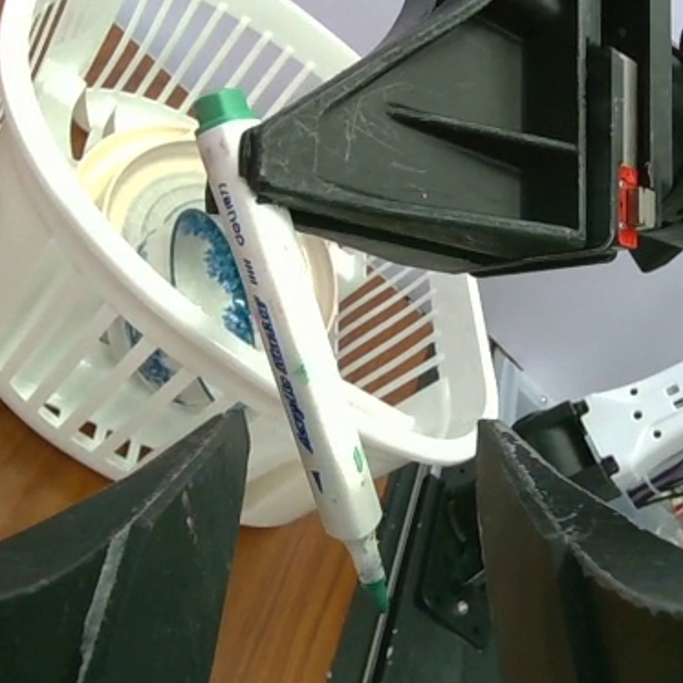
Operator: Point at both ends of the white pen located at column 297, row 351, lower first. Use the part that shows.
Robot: column 390, row 607 and column 206, row 95
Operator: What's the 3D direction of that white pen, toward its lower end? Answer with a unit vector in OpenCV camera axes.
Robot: (0.33, 0.93, 0.15)
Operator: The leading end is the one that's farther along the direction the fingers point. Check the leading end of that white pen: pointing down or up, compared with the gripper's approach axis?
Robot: Up.
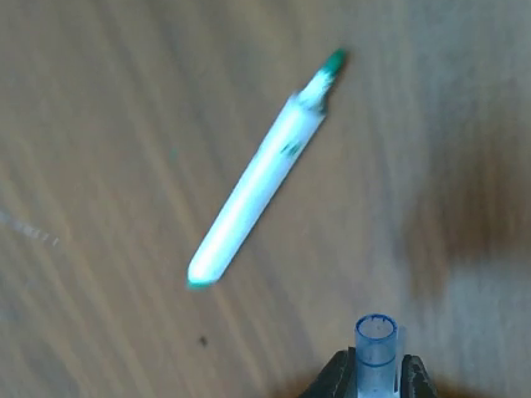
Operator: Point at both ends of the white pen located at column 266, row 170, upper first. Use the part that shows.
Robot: column 342, row 50 and column 193, row 289
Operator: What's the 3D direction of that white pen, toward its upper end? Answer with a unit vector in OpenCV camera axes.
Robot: (0.46, -0.72, -0.52)
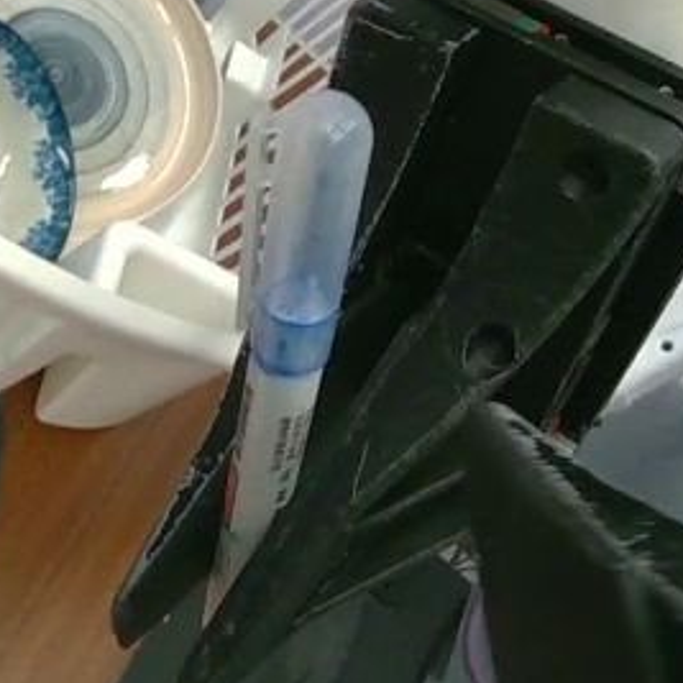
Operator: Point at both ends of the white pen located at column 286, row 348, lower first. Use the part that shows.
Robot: column 225, row 615 and column 344, row 93
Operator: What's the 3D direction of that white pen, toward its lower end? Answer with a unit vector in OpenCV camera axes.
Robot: (-0.19, 0.69, 0.70)
